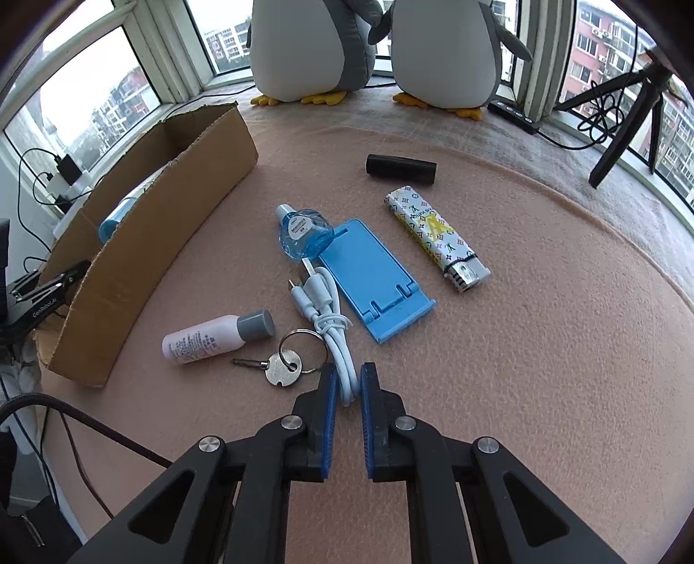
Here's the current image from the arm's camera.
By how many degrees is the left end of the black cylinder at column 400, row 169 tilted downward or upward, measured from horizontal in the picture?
9° up
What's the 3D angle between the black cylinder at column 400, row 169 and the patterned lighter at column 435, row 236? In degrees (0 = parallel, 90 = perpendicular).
44°
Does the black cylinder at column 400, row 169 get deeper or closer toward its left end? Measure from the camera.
deeper
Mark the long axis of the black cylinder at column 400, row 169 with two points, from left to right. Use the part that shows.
column 365, row 165 and column 435, row 176
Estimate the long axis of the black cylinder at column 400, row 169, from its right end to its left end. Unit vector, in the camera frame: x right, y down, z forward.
(-0.94, -0.23, 0.27)
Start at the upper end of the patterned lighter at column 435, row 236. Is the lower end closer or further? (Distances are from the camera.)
closer
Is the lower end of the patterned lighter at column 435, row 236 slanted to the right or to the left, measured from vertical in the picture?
right
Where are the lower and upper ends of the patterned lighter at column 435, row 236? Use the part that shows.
column 475, row 287 and column 392, row 188
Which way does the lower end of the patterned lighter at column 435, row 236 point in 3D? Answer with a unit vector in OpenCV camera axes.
(0.44, 0.76, -0.47)
